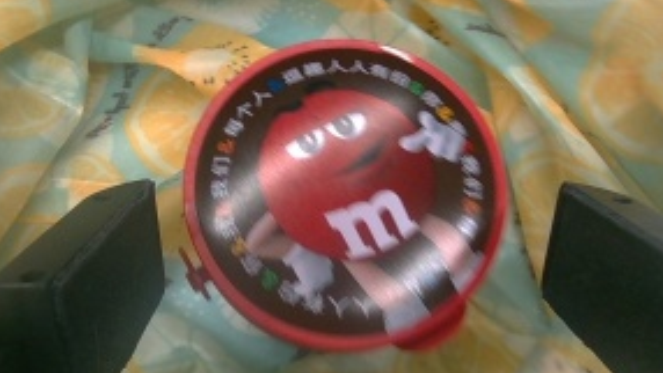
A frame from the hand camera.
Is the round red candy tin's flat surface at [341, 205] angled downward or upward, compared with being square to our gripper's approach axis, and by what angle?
up by 30°
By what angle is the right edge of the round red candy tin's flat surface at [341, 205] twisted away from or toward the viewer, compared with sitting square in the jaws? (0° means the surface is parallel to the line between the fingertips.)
away by 1°
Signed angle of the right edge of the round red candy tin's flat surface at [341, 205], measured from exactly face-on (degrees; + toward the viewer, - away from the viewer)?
-4
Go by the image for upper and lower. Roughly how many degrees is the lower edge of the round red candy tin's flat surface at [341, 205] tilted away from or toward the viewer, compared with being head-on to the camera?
toward by 15°
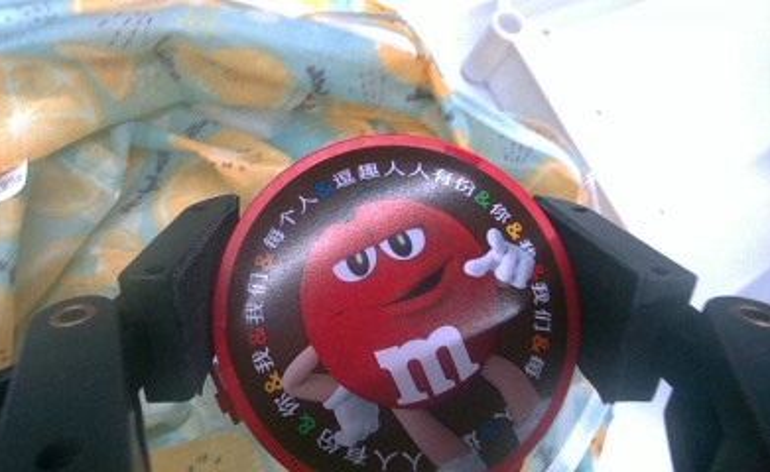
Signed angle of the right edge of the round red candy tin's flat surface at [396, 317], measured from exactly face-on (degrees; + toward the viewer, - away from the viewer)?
-8
